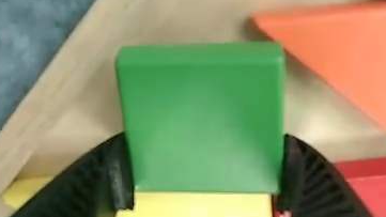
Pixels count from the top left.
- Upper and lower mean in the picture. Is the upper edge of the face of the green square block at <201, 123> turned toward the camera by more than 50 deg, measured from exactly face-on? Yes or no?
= No
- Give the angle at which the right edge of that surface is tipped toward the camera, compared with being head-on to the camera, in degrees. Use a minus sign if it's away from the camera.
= 6
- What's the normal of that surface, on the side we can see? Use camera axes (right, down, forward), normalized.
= (-0.11, 0.52, -0.85)
